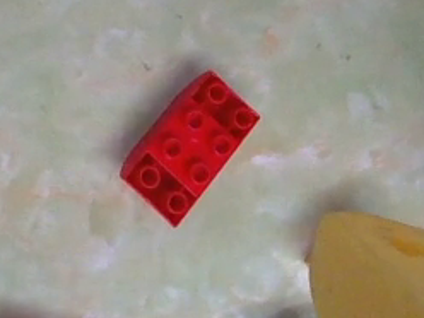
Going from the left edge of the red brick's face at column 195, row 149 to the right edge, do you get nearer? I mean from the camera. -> No.
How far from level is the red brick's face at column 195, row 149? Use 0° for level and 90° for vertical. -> 2°.
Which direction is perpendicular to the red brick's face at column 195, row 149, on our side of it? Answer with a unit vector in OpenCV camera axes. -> x=0.41, y=-0.02, z=-0.91
